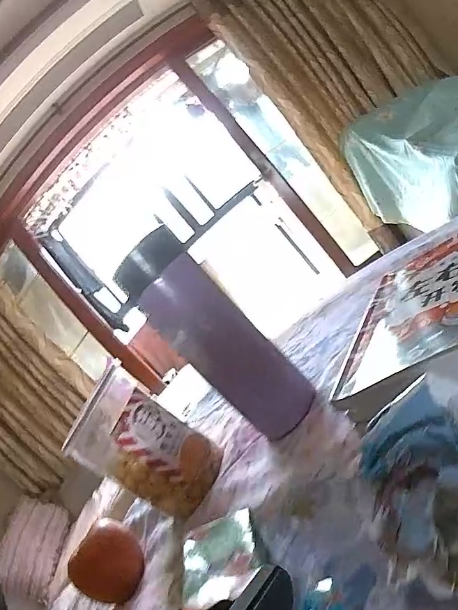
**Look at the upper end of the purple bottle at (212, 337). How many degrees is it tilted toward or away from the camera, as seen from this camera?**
7 degrees toward.

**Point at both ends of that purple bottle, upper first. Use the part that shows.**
(131, 249) and (299, 423)

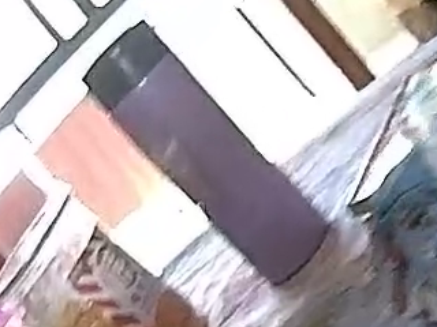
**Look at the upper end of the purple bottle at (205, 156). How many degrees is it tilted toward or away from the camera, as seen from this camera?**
8 degrees toward.

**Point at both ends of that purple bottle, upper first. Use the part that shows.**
(110, 46) and (305, 263)

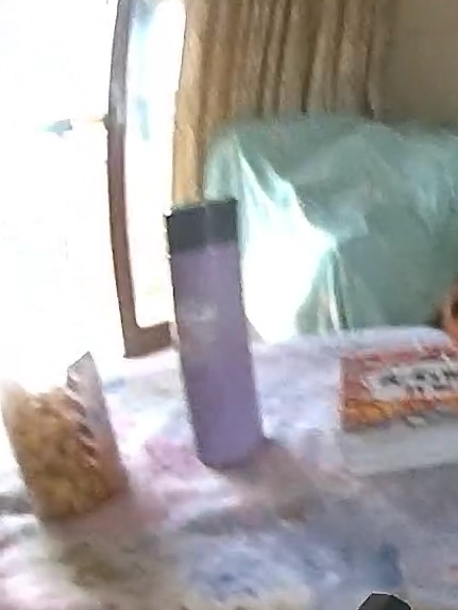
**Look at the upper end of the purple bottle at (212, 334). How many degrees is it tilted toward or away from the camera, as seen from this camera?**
15 degrees toward.

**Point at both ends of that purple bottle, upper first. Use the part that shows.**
(204, 201) and (232, 466)

